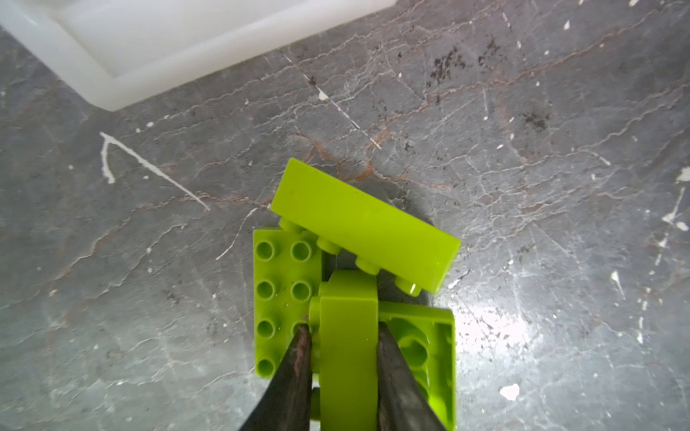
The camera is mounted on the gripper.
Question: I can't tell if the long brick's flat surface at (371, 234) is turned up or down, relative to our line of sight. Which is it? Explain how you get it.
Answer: Normal (right, down, forward): [-0.11, 0.07, -0.99]
Result: Down

